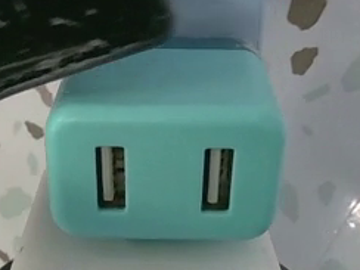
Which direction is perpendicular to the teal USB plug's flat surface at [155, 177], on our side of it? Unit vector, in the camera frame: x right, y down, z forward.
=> (0.00, 0.36, -0.93)
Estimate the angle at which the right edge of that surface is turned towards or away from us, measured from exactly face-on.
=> Towards us by 2 degrees
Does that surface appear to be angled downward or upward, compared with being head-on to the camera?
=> Downward
